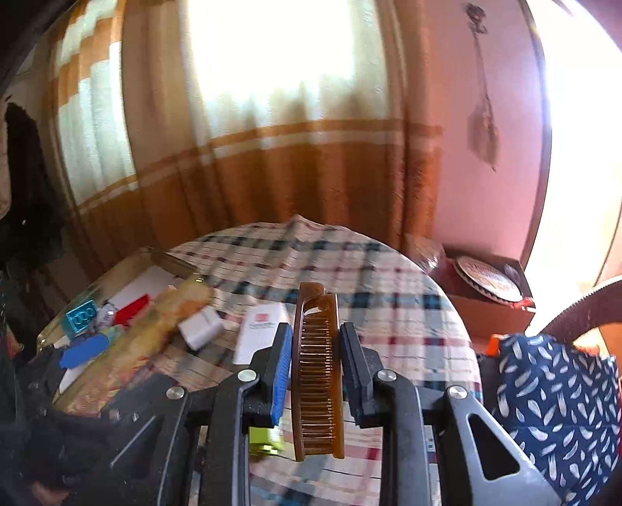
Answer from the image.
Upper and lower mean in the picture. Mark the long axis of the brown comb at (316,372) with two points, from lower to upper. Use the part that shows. (317,461) and (316,282)
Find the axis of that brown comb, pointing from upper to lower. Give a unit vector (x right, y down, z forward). [-0.01, 0.72, -0.70]
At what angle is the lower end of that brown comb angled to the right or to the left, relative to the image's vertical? 0 deg
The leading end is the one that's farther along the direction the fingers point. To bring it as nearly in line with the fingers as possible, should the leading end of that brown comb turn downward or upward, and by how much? Turn it down by 35 deg
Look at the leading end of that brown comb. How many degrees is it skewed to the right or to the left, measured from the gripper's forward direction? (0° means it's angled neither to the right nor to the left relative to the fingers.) 0 deg
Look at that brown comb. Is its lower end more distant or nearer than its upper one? Nearer
